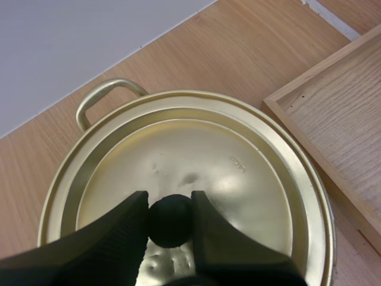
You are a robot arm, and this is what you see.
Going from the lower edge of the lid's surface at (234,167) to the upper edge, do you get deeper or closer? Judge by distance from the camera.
deeper

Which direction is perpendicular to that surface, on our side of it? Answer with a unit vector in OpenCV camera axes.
[-0.15, -0.34, -0.93]

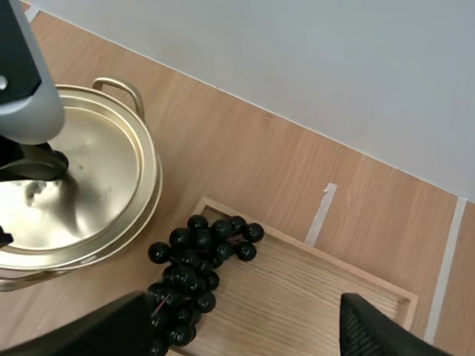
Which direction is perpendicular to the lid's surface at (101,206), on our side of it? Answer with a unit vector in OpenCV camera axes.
[0.07, -0.37, -0.93]

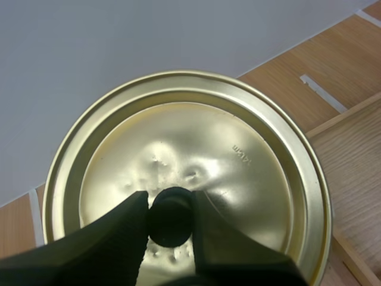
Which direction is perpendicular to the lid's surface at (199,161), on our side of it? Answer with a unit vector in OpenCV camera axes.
[-0.10, -0.15, -0.98]

